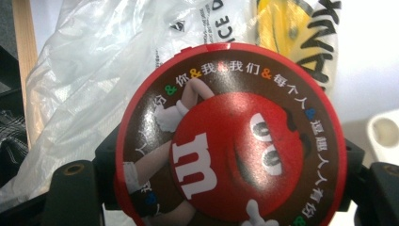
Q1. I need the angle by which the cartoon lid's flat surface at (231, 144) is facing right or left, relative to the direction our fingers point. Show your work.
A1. Normal (right, down, forward): (0.02, -0.09, -1.00)
Fingers: (-0.01, -0.31, 0.95)
Result: 1° right.

